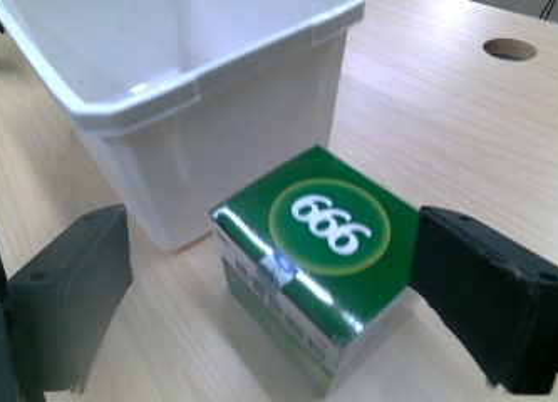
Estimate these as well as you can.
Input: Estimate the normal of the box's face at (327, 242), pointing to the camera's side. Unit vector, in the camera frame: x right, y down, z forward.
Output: x=0.00, y=-0.64, z=-0.76
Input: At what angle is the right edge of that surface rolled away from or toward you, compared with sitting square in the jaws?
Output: 6° toward
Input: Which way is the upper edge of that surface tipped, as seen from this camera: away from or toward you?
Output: away
